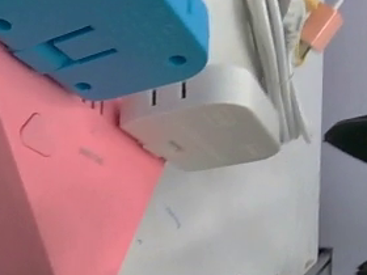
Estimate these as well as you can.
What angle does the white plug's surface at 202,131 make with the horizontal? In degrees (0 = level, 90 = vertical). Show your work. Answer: Normal (right, down, forward): (-0.01, 0.89, -0.46)
Up: (0.89, -0.01, -0.45)
Result: 79 degrees.
